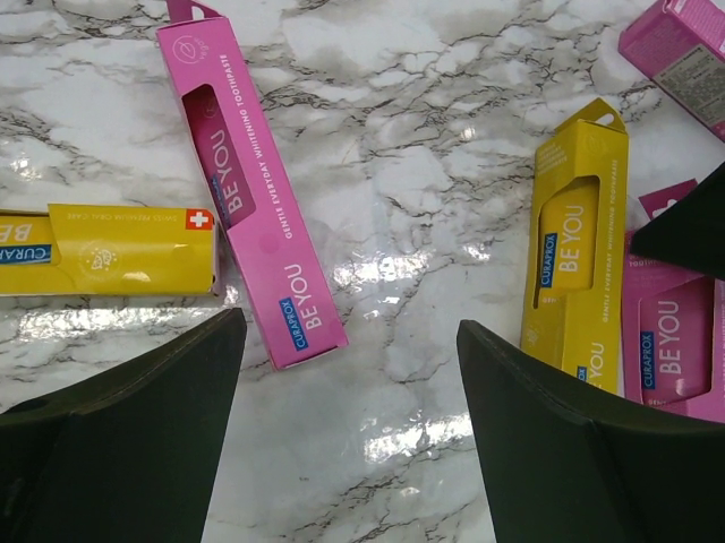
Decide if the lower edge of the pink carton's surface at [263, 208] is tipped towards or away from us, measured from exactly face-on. Towards
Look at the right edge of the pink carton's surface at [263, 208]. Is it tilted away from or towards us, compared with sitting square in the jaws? Away
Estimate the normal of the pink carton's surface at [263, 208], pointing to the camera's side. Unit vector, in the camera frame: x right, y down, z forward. (0.22, -0.17, -0.96)
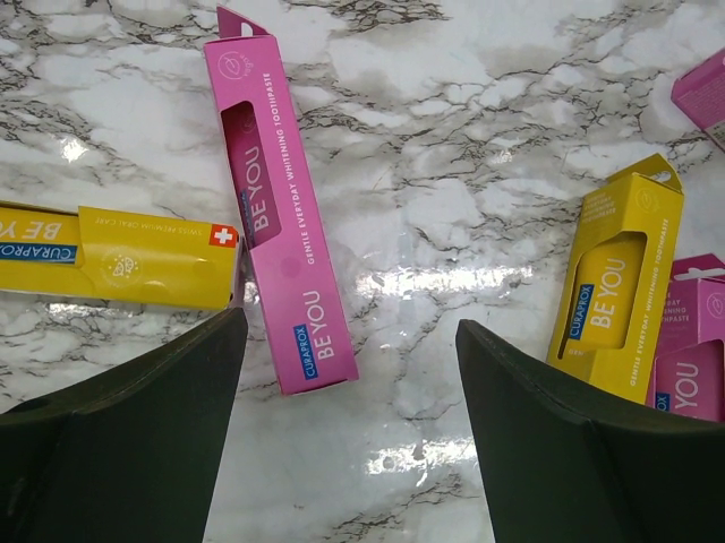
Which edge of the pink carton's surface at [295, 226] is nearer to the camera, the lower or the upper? Lower
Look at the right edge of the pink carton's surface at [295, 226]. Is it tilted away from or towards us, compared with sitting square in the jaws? Away
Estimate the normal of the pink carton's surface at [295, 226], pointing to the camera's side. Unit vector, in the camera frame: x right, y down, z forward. (0.19, -0.16, -0.97)
